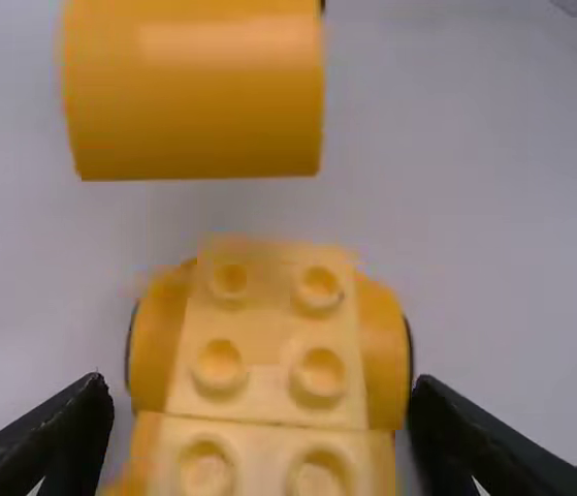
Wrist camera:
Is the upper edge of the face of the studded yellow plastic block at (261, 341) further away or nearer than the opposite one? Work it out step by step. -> Normal (right, down, forward): [0.06, -0.61, -0.79]
Result: further away
